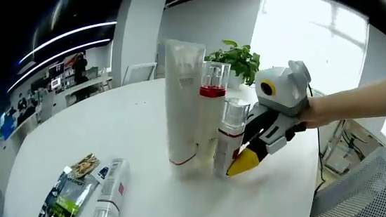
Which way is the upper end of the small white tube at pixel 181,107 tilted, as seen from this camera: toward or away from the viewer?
Toward.
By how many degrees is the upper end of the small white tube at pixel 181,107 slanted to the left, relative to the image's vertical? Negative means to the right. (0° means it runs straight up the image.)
-2
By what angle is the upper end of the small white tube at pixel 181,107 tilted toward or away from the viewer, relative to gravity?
2 deg away.
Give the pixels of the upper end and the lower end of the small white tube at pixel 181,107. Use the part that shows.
187,39 and 182,177
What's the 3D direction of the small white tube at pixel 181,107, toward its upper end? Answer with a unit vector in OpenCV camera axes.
x=0.04, y=-0.95, z=-0.29
